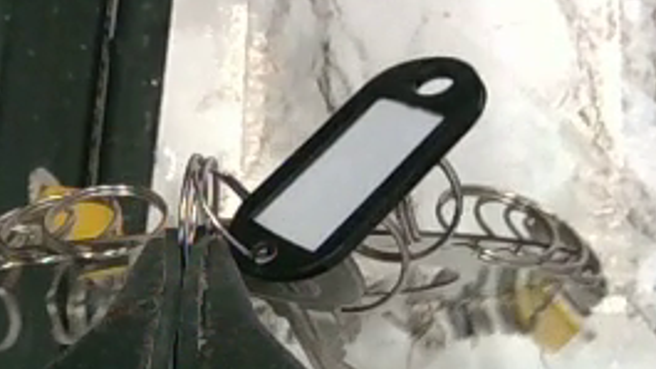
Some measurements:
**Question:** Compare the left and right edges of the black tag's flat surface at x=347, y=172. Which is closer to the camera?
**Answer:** the right edge

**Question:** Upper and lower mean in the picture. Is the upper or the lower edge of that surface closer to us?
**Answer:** the lower edge

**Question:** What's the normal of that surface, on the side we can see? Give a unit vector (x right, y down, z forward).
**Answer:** [-0.18, -0.64, -0.75]

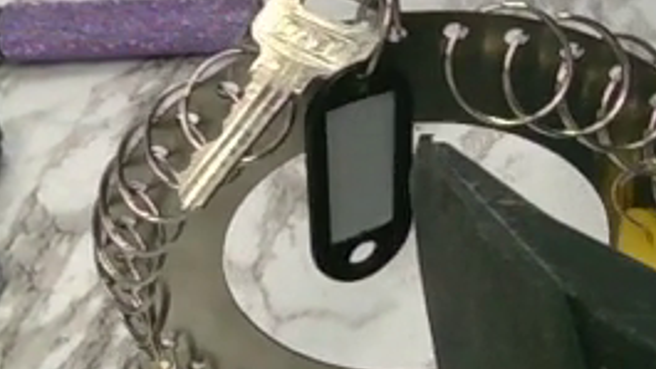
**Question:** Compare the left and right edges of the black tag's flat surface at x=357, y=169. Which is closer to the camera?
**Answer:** the left edge

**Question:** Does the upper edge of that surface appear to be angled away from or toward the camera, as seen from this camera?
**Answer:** toward the camera

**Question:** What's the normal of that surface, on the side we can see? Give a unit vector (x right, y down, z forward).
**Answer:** [0.44, 0.40, -0.80]

